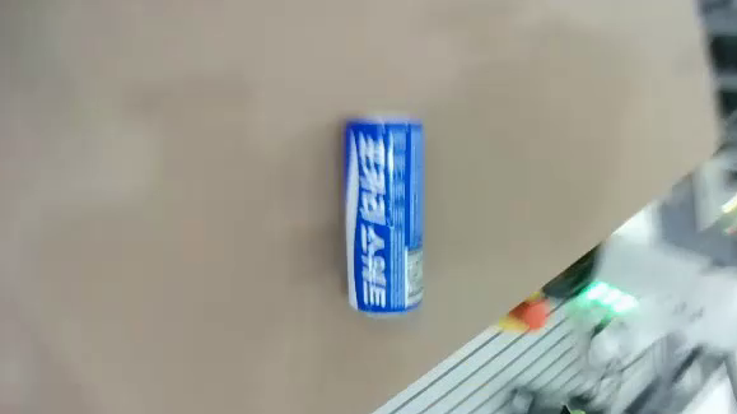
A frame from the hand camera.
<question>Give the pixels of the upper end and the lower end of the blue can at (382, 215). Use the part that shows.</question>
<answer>(381, 117) and (385, 313)</answer>
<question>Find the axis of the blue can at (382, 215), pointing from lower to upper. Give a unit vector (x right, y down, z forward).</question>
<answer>(-0.03, -0.99, -0.14)</answer>
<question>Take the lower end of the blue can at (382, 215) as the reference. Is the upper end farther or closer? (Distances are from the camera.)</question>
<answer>closer</answer>
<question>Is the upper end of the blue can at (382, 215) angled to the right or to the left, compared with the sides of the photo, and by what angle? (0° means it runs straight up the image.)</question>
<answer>left by 1°</answer>
